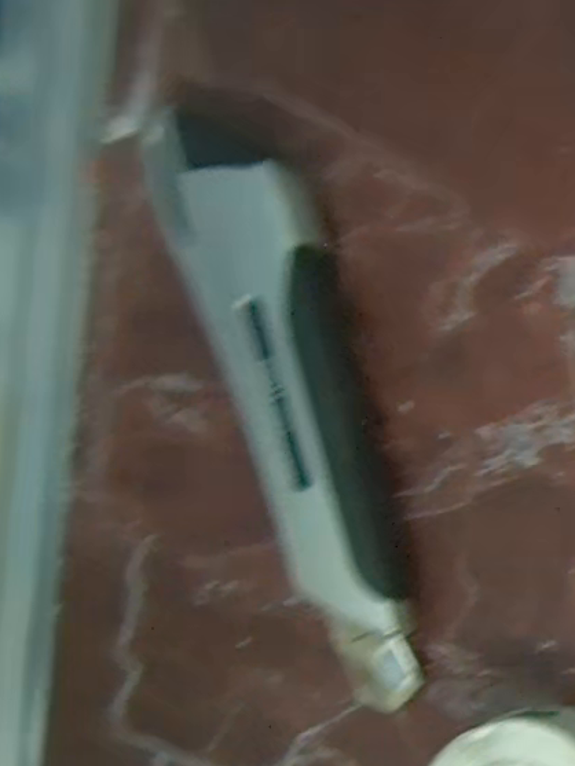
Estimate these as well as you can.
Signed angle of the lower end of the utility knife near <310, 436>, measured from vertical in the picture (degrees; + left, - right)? -16
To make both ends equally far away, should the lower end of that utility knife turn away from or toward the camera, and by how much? Turn it 10° away from the camera.
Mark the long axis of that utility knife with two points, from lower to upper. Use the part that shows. <390, 711> and <215, 109>
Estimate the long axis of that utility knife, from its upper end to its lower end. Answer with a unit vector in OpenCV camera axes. x=0.18, y=0.96, z=-0.20
